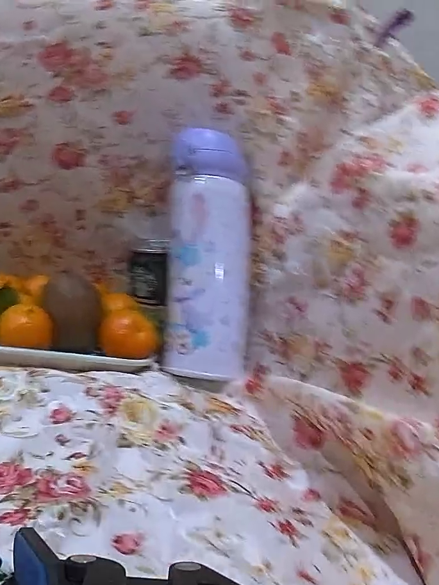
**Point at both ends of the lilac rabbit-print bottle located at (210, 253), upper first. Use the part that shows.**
(207, 128) and (201, 379)

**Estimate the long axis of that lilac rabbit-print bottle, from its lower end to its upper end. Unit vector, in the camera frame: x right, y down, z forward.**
(0.09, -0.99, 0.10)

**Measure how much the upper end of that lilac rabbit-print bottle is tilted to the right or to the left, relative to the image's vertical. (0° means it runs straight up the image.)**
To the right by 1 degree

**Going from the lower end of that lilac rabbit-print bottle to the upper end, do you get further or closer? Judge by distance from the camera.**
Further

